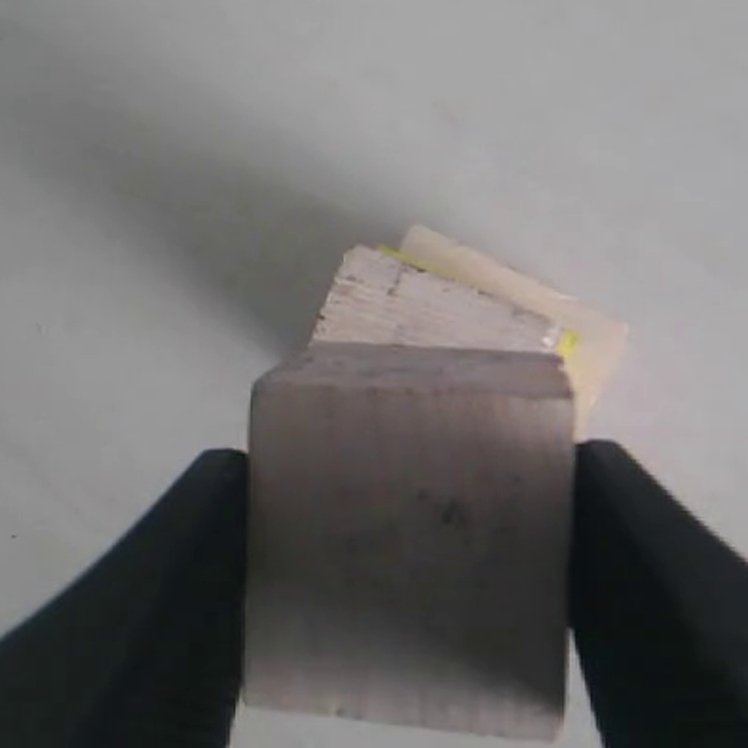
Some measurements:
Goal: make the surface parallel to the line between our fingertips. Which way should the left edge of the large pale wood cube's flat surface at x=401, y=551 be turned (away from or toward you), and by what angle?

turn it 7° toward me

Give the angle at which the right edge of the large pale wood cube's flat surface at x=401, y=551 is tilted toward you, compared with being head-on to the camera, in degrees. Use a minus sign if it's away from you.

6

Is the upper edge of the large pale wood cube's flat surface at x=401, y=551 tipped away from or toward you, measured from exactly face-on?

toward

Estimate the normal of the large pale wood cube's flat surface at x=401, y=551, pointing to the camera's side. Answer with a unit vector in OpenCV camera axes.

[-0.12, 0.13, -0.98]

